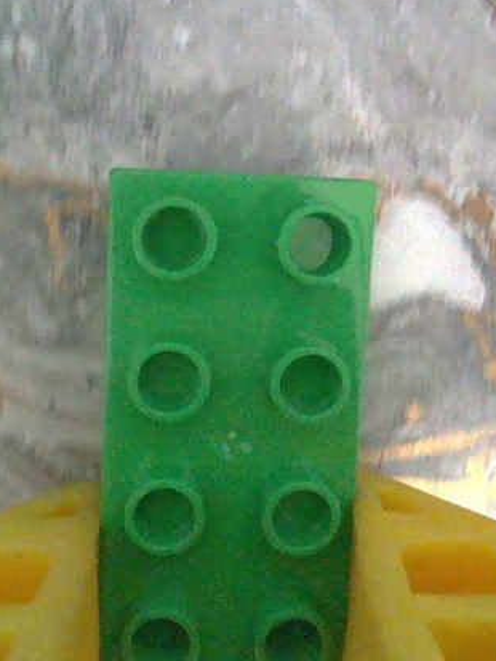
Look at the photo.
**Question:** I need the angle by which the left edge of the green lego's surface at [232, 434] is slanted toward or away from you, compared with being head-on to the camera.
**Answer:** Toward by 6°.

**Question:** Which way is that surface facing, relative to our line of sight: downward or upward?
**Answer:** Down.

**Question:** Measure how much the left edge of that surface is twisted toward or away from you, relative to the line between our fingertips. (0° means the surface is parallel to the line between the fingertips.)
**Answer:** Toward by 4°.

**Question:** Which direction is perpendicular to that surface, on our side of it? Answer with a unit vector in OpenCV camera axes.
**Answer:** [0.12, 0.19, -0.97]

